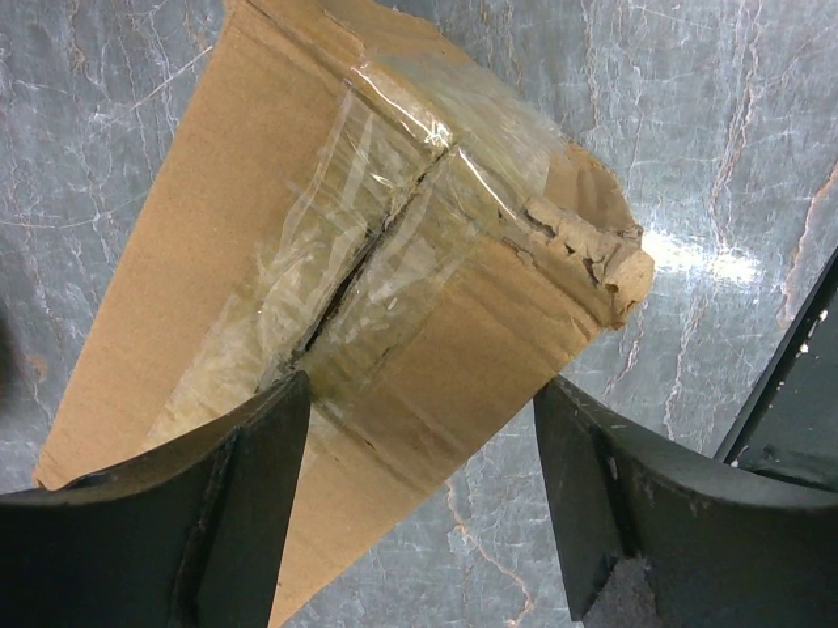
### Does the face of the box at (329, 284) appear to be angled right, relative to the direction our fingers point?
no

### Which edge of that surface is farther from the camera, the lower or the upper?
lower

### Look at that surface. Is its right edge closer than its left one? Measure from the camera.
yes

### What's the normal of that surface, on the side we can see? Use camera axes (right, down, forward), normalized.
(-0.27, 0.35, -0.90)

